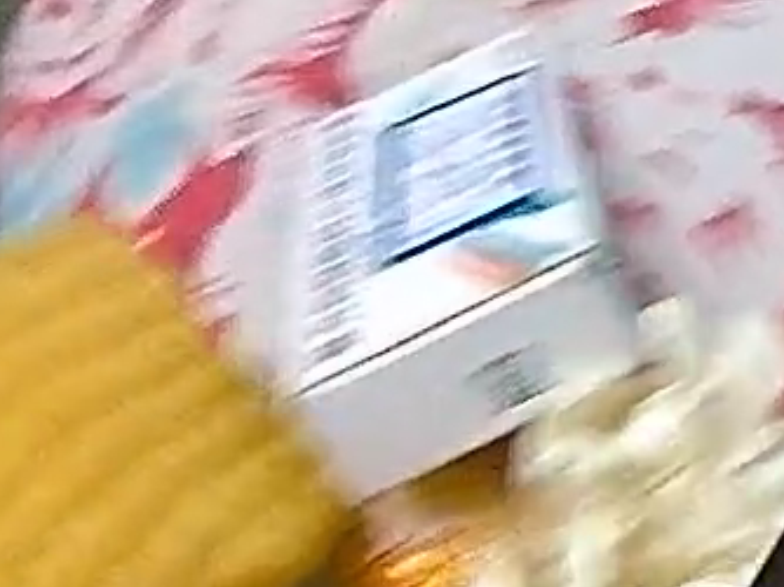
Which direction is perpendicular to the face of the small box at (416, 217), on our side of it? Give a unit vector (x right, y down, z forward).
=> (-0.47, -0.77, -0.44)
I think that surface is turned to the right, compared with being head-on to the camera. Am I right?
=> no
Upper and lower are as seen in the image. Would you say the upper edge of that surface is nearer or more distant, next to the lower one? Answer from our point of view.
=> more distant
